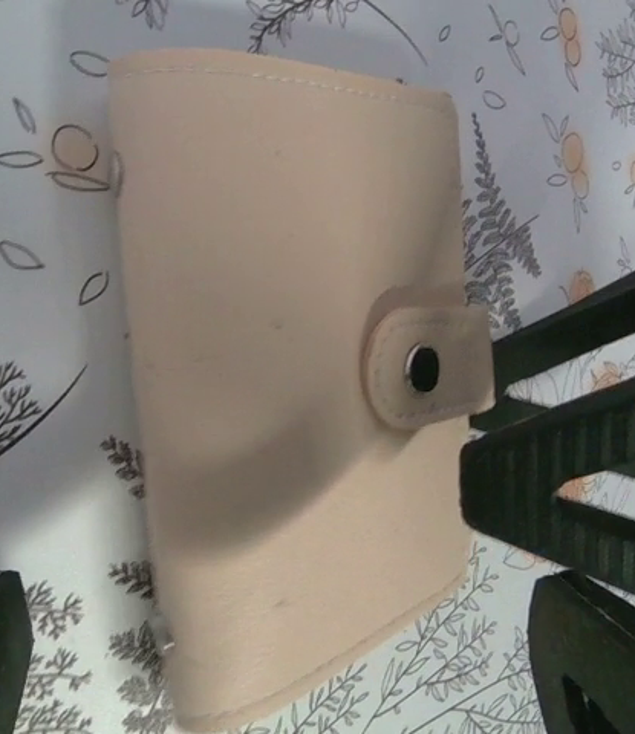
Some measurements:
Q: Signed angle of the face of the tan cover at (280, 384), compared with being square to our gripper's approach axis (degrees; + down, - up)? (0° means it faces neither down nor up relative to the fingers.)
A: -20
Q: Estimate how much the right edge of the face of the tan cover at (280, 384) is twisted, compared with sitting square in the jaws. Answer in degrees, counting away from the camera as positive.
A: 31
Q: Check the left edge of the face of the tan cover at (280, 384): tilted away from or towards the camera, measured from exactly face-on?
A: Towards.
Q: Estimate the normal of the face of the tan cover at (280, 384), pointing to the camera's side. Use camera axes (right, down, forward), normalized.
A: (0.56, 0.07, -0.83)
